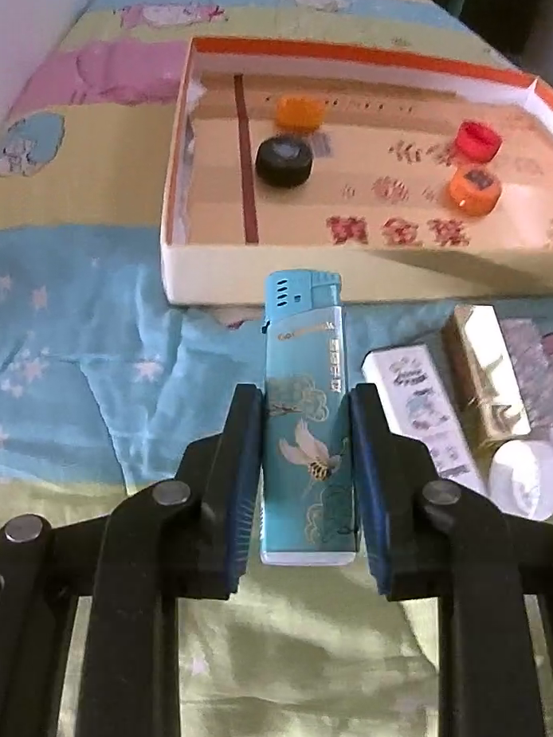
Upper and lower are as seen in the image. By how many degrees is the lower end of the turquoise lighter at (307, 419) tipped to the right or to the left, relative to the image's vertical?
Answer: to the right by 1 degree
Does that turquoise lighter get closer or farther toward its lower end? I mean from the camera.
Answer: closer
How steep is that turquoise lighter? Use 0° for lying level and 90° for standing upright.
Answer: 8 degrees
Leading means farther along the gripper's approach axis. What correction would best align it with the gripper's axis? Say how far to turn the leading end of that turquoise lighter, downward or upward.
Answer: turn it downward by 39 degrees
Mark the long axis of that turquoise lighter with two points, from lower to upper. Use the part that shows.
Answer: (310, 567) and (303, 270)
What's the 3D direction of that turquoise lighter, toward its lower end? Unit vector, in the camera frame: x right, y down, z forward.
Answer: (-0.01, 0.91, -0.42)
